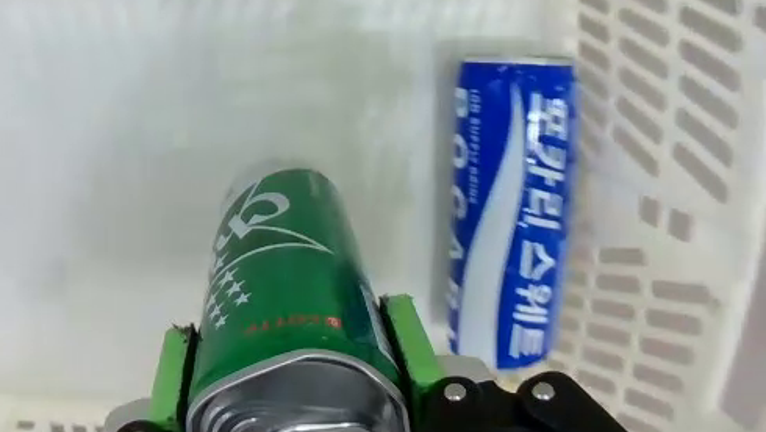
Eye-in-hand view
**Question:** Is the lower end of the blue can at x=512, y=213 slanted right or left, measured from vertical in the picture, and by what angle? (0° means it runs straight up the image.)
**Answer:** 4° left

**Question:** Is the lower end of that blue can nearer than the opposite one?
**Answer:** No

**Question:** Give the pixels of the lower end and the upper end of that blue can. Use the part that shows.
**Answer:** x=496, y=368 and x=517, y=57

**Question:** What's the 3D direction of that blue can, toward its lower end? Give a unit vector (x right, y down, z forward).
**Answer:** (-0.01, 0.97, 0.25)

